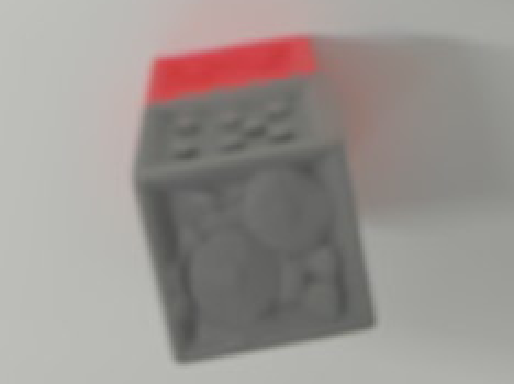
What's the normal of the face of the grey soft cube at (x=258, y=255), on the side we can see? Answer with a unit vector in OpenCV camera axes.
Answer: [-0.01, 0.34, -0.94]
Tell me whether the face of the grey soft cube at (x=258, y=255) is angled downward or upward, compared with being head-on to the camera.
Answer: down
